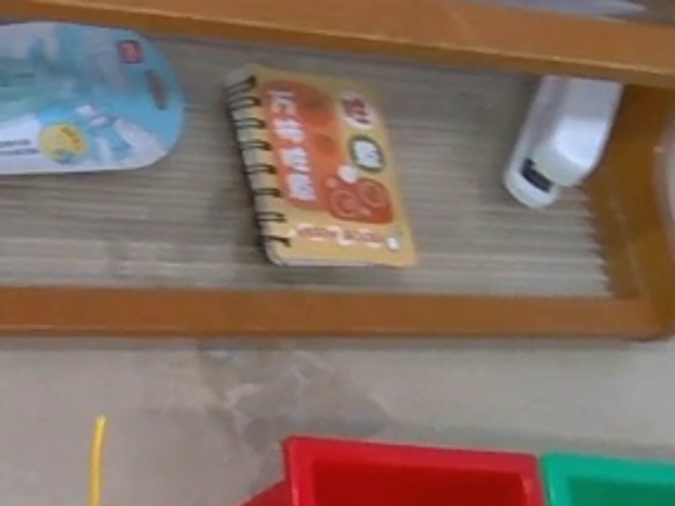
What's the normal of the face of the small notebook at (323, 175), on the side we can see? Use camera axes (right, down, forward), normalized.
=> [0.53, -0.49, -0.69]
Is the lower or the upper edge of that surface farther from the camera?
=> The upper edge.
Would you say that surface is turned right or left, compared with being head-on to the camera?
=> Right.
